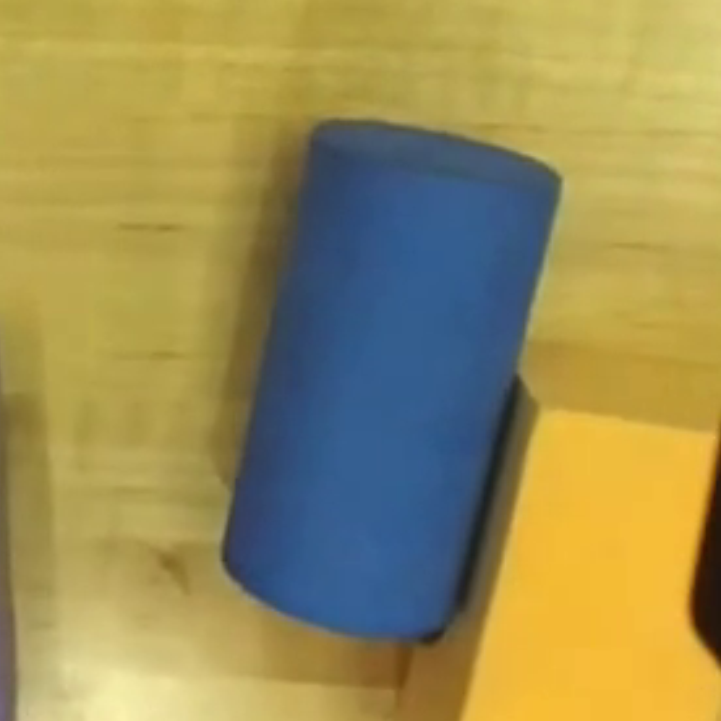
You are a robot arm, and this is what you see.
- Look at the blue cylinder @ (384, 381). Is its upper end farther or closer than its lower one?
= Closer
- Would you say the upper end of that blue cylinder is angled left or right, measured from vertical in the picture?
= Right
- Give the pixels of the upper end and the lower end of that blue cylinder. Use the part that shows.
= (436, 133) and (333, 629)
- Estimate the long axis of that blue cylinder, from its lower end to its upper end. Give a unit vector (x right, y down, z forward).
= [0.19, -0.94, -0.28]
